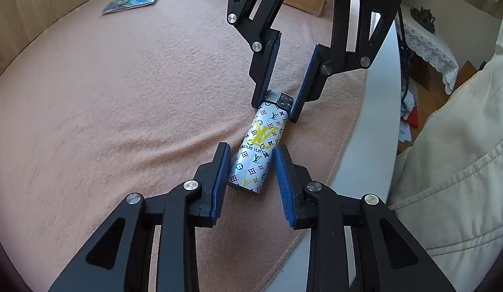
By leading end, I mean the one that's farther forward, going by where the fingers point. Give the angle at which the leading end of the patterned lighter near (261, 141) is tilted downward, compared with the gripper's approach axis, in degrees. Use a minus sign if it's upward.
-38
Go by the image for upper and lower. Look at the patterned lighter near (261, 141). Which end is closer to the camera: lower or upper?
The lower end
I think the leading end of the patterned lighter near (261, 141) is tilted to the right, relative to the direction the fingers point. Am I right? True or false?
True
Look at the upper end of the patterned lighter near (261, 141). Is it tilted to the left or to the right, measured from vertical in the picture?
To the right
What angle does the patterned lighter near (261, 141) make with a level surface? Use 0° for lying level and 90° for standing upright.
3°
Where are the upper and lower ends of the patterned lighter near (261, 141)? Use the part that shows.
(281, 92) and (240, 189)
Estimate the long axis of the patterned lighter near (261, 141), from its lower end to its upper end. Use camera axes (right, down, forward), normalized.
(0.38, -0.85, 0.36)
